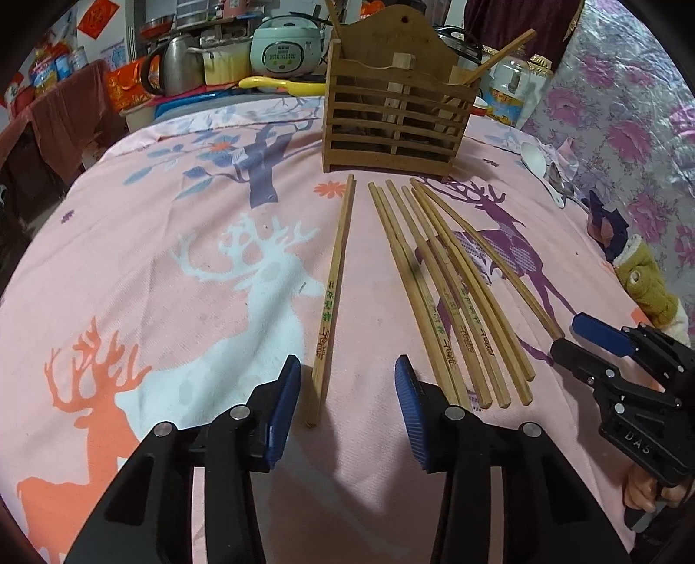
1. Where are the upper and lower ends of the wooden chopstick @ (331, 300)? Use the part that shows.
(352, 174) and (312, 427)
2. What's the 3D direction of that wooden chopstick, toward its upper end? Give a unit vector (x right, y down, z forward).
[0.10, -0.77, 0.63]
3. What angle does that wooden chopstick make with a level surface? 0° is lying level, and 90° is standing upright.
0°.
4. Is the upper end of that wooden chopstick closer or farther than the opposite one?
Farther.
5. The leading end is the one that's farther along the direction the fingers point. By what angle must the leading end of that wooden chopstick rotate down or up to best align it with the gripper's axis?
Turn it down by 38°.
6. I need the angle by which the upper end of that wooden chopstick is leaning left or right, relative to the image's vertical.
Right by 9°.
